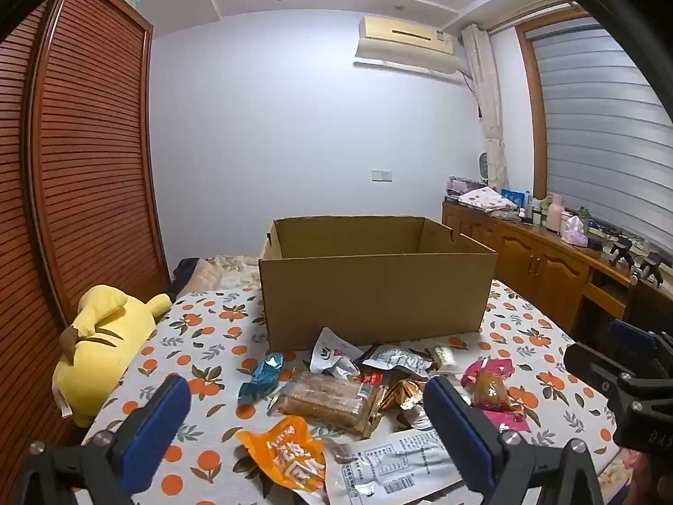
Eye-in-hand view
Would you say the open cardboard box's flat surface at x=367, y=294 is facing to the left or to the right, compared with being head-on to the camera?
to the right

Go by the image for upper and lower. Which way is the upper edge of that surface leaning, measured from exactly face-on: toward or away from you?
toward me

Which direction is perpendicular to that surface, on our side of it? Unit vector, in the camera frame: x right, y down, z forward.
[0.16, 0.34, -0.93]

